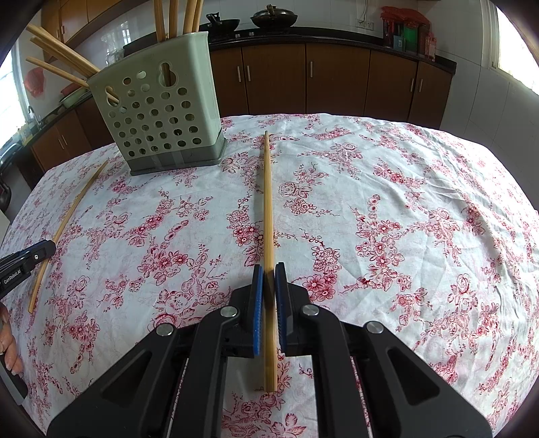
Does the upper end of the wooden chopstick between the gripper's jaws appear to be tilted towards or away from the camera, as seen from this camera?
away

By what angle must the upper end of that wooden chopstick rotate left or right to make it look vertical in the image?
turn it 1° right

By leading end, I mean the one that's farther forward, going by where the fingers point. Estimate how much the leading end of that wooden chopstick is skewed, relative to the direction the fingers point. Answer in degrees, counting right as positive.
-1

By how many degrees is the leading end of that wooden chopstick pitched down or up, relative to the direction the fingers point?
35° up

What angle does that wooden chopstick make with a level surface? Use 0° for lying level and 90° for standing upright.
0°

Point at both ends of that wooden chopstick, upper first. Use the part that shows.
(x=266, y=131) and (x=271, y=391)

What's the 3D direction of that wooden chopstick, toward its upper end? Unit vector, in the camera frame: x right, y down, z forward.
[-0.02, -0.76, 0.65]

